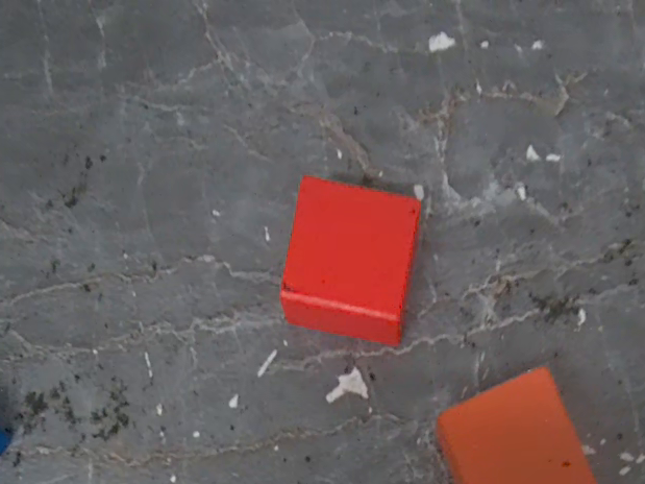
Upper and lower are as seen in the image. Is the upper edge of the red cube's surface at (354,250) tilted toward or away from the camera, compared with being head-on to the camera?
away
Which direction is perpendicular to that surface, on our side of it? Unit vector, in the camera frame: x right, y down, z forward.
x=-0.10, y=-0.48, z=-0.87
